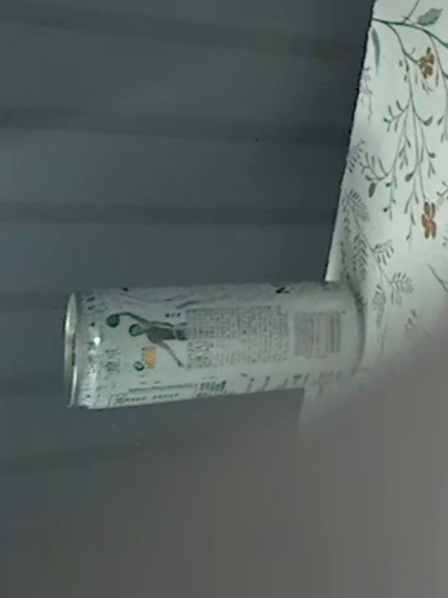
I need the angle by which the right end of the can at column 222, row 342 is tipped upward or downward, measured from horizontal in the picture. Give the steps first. Ends: right column 363, row 334; left column 63, row 352
Result: 3 deg up.
